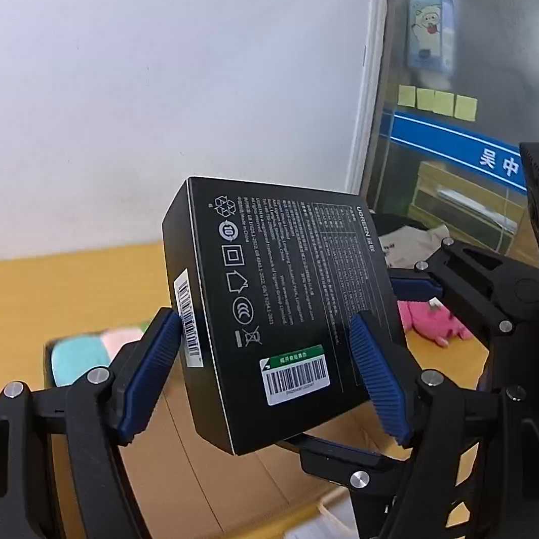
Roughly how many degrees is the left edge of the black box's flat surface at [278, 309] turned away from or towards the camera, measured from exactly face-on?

Towards by 31°.

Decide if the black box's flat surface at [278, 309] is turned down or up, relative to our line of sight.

Up.

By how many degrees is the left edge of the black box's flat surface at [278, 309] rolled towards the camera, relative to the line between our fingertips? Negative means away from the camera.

27

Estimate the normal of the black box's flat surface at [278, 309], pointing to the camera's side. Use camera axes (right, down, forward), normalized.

x=0.48, y=-0.29, z=-0.83

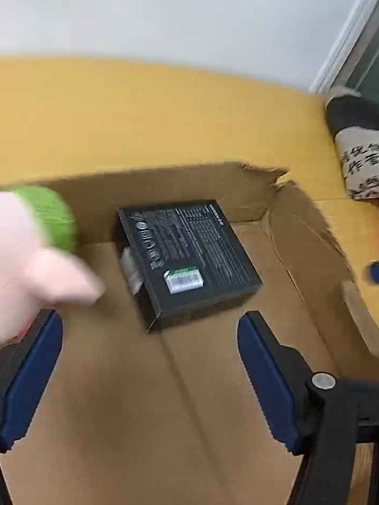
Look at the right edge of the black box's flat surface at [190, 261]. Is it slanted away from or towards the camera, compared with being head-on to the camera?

Away.

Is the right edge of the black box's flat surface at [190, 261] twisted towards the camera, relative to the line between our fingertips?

No.

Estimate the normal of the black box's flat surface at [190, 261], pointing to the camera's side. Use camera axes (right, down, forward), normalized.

x=0.33, y=-0.56, z=-0.76

